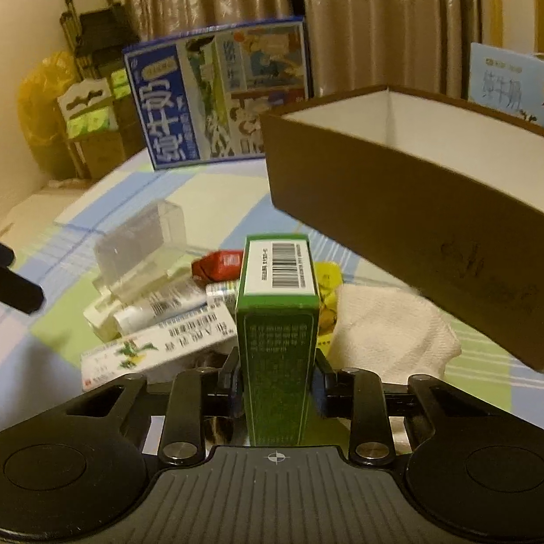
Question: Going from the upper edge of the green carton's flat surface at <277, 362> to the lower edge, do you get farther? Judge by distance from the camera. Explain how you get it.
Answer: Normal (right, down, forward): [-0.05, 0.42, -0.91]
Result: yes

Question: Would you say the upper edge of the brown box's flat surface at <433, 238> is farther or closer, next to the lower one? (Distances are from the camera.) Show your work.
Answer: Normal (right, down, forward): [-0.77, 0.51, -0.38]
Result: closer

